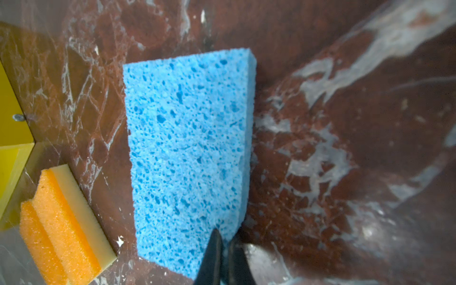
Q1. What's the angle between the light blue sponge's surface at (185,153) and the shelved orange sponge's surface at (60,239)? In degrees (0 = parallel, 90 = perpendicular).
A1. 3 degrees

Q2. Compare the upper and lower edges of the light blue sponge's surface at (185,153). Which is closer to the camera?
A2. Upper

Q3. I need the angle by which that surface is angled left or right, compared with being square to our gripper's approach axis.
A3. Left by 24 degrees

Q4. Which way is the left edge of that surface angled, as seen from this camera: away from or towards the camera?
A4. Away

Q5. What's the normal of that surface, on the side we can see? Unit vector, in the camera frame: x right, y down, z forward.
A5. (-0.35, 0.15, -0.93)

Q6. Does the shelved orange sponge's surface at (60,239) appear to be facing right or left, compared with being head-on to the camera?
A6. Left

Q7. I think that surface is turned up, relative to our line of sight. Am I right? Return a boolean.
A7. False

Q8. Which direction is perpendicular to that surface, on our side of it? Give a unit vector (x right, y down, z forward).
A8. (-0.40, 0.16, -0.90)

